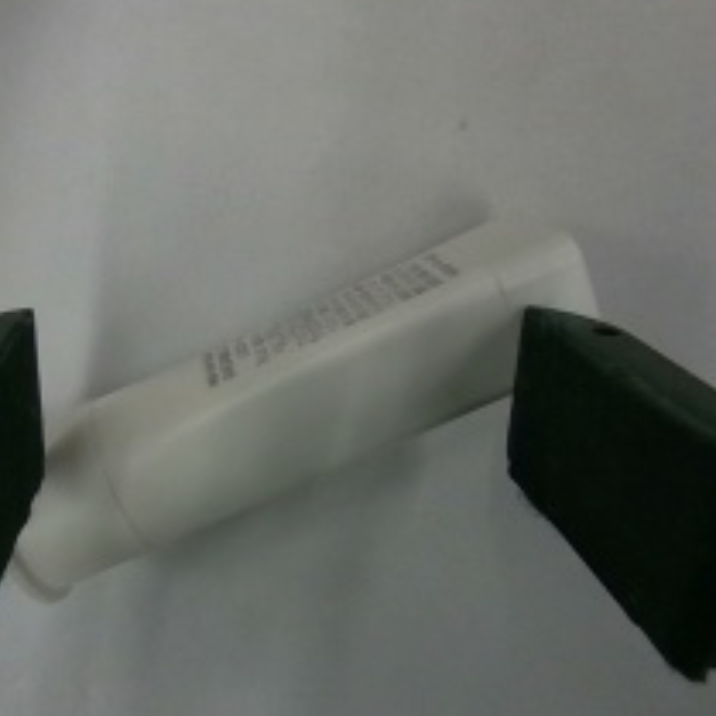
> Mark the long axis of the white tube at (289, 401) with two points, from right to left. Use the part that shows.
(582, 256) and (2, 541)
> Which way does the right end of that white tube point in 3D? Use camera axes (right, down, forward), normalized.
[0.89, -0.45, 0.09]
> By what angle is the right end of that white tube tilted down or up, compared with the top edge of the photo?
Up by 26°
